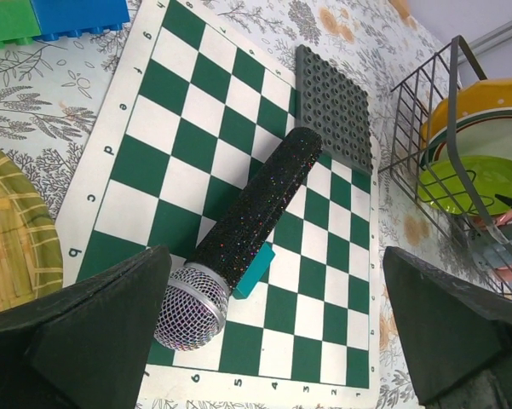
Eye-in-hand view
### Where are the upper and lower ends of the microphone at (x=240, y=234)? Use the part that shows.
(x=311, y=129) and (x=165, y=347)

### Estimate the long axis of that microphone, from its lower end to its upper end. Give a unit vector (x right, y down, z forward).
[0.42, -0.62, 0.66]

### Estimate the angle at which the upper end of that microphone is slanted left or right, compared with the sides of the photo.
right by 34°

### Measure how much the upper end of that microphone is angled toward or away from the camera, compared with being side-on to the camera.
away from the camera by 41°

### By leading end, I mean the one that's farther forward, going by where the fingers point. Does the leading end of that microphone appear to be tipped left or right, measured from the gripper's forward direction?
right

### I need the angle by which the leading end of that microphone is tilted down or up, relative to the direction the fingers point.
down by 7°

